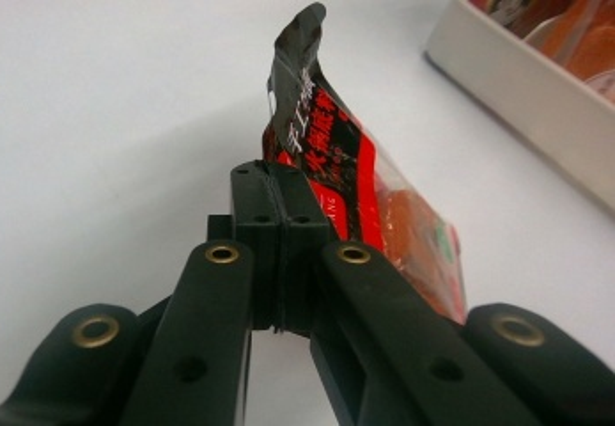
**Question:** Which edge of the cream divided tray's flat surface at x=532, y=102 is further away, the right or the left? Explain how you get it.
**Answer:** Normal (right, down, forward): x=-0.73, y=0.49, z=-0.48
Result: The left edge

